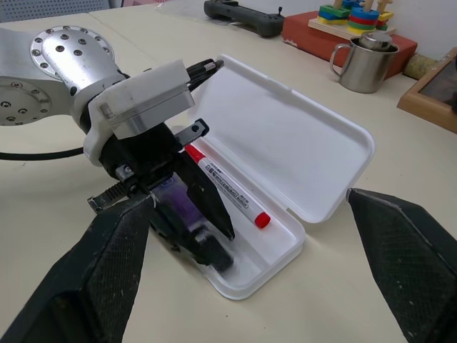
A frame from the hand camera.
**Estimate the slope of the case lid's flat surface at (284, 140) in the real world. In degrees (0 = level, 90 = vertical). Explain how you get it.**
Normal (right, down, forward): (-0.64, 0.00, -0.77)
Up: (0.07, -0.73, -0.68)
Result: 61 degrees

